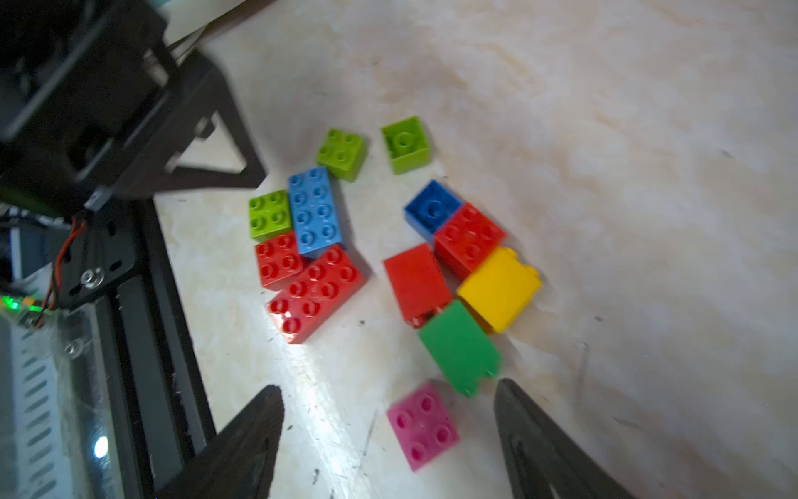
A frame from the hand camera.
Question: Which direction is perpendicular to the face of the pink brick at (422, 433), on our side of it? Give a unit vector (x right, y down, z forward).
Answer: [-0.03, -0.34, -0.94]

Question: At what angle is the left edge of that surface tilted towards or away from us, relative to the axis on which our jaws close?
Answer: away from us by 3 degrees

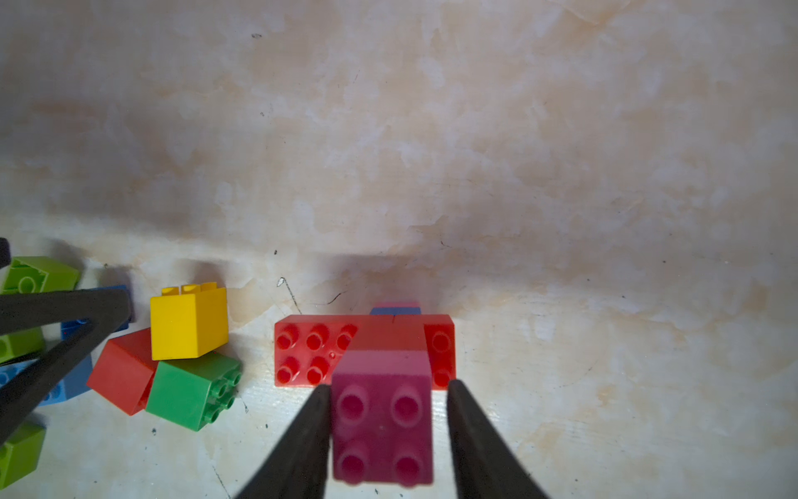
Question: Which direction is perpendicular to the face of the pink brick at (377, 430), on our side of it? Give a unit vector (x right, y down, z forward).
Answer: [-0.03, -0.05, -1.00]

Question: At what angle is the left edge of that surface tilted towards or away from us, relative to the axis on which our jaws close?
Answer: away from us by 4 degrees

